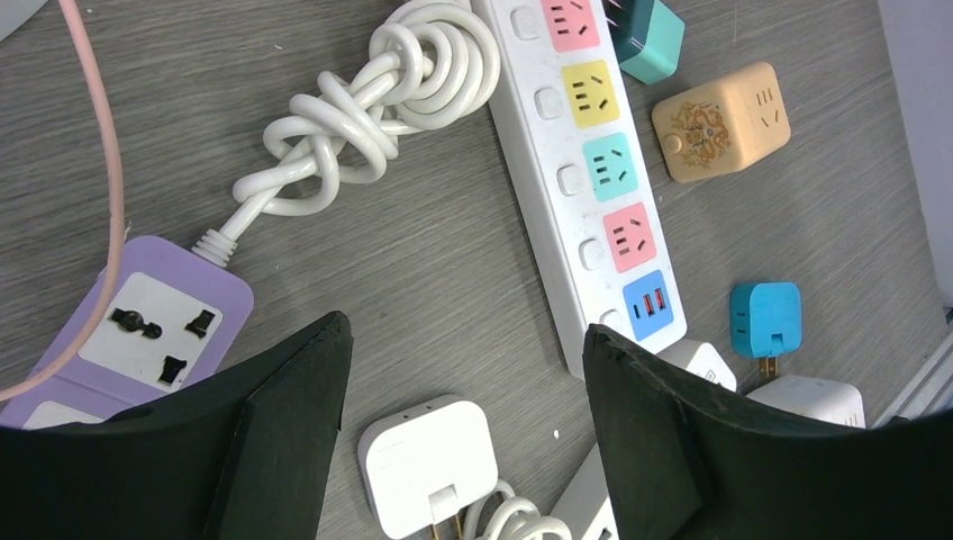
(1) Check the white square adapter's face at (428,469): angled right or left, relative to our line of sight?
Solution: right
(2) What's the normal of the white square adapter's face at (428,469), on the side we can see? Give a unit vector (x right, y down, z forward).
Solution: x=0.46, y=0.00, z=-0.89
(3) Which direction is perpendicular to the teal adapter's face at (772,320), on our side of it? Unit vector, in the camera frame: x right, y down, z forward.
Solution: x=0.44, y=0.02, z=-0.90
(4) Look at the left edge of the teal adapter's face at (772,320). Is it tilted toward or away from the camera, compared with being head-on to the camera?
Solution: toward
